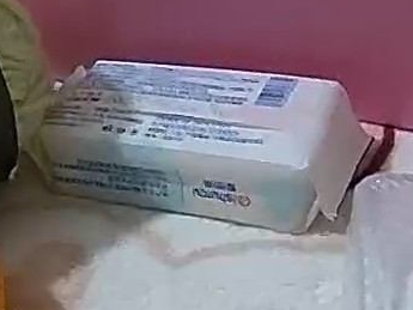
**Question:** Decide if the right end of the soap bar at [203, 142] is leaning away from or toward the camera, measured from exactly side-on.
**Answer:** Toward the camera.

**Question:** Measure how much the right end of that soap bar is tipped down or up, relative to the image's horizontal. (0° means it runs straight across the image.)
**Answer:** Down by 7°.

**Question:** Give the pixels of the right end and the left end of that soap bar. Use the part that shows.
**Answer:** [370, 167] and [35, 124]

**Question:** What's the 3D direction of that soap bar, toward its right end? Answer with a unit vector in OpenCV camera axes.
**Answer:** (0.93, 0.12, -0.35)

